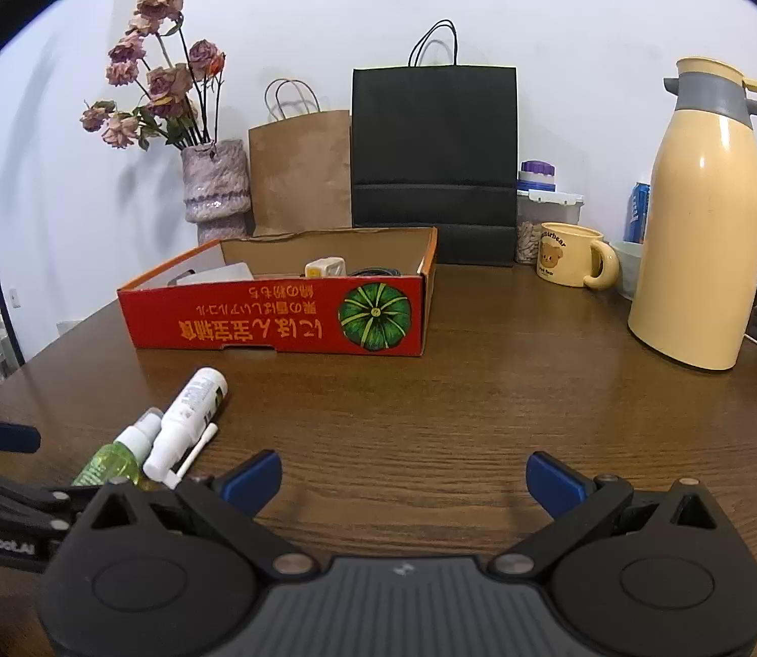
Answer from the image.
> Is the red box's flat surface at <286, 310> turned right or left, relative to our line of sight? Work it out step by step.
Normal (right, down, forward): x=-0.16, y=0.47, z=-0.87
Result: Left
